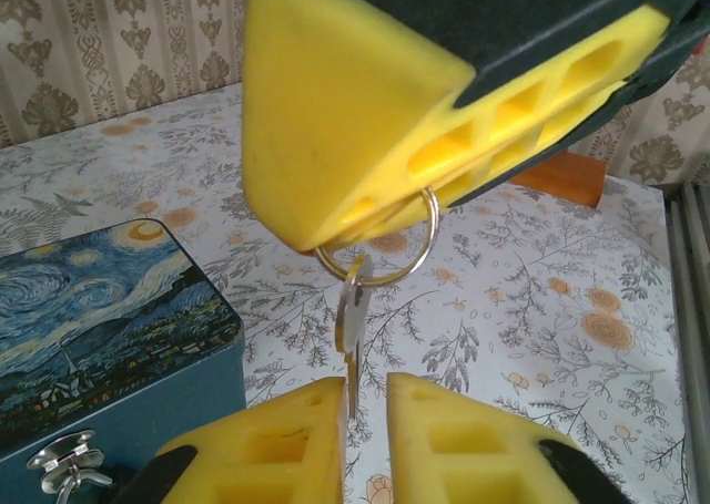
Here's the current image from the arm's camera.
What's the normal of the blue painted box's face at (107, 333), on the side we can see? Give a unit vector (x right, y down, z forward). x=0.10, y=-0.79, z=-0.60
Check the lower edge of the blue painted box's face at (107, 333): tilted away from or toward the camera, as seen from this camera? toward
